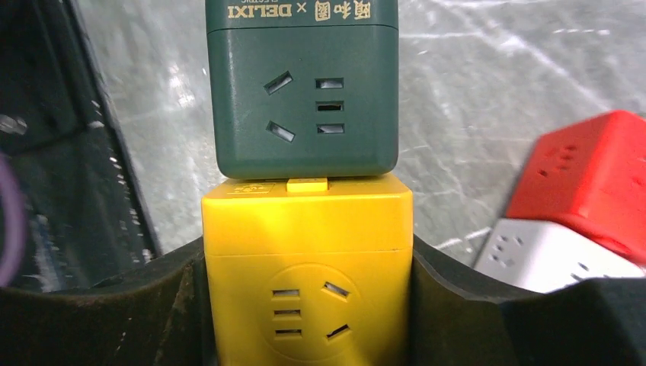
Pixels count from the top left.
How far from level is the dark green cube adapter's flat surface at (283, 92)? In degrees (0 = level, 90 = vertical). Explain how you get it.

Normal (right, down, forward): [0.00, 0.13, -0.99]
Up: [-0.02, 0.02, -1.00]
Result: 6 deg

